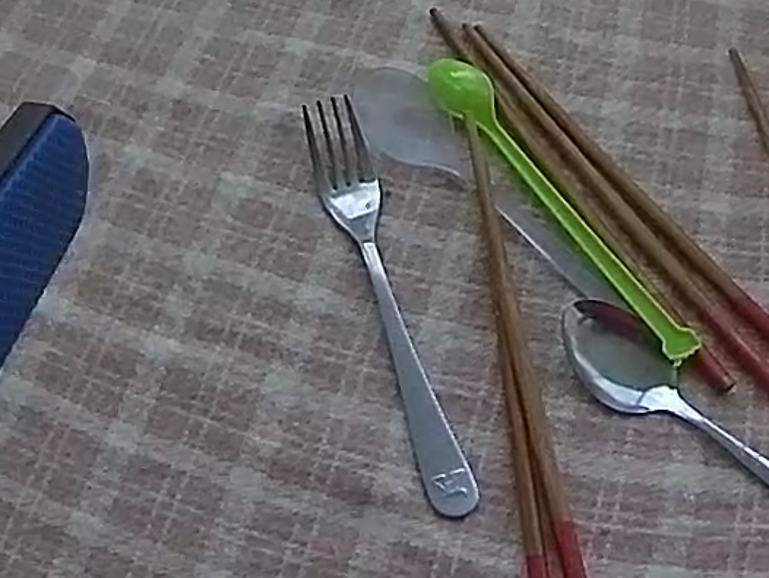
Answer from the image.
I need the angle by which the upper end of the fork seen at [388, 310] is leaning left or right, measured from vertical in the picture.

Left by 18°

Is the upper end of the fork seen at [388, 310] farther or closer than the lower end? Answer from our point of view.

Farther

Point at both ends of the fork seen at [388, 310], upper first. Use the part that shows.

[323, 99] and [460, 516]

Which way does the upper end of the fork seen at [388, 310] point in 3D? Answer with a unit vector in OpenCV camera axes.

x=-0.27, y=-0.87, z=0.41

